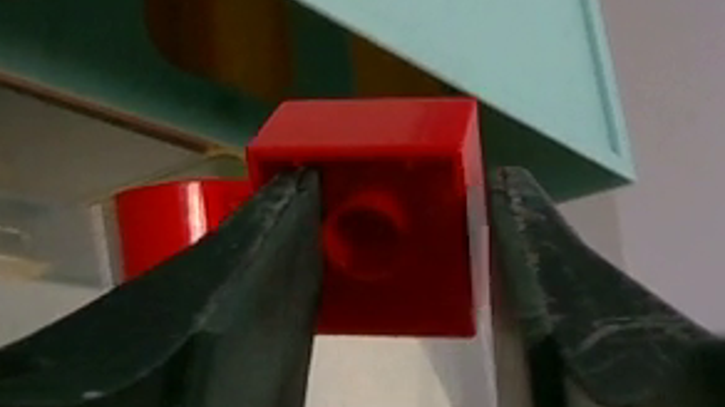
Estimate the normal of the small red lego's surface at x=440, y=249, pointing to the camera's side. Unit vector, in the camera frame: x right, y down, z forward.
(-0.23, 0.42, -0.88)

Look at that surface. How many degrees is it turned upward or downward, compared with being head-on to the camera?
28 degrees downward

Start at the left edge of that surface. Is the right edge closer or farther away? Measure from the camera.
closer

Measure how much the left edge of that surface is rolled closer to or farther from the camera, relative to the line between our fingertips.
9 degrees farther from the camera

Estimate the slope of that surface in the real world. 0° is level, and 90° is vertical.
80 degrees

